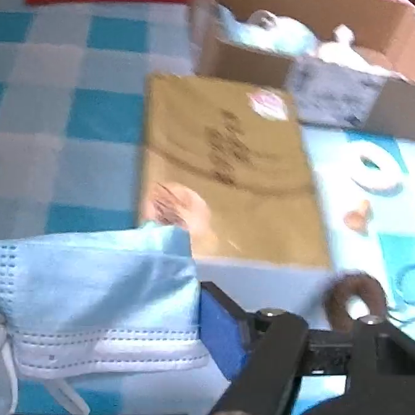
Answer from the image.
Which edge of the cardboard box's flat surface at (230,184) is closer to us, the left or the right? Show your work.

Normal (right, down, forward): x=0.22, y=-0.58, z=-0.78
Result: left

